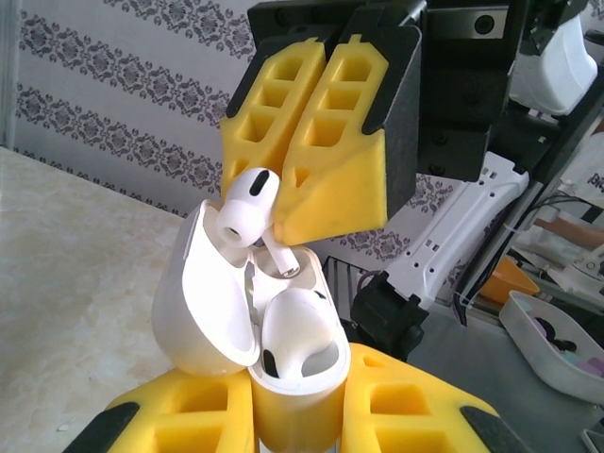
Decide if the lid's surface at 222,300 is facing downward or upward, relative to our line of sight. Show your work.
Normal (right, down, forward): [0.78, -0.61, -0.16]
Result: Up

